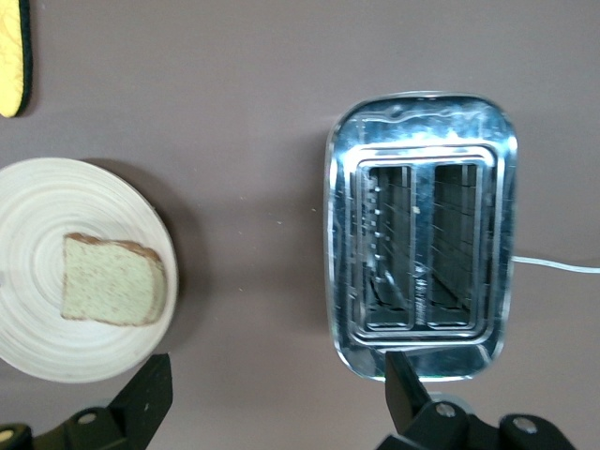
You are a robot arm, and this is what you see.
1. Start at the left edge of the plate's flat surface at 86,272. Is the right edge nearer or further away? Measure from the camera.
nearer
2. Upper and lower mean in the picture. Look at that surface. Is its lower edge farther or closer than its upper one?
farther
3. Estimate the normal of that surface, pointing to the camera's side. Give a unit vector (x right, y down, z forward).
(-0.23, 0.19, -0.95)
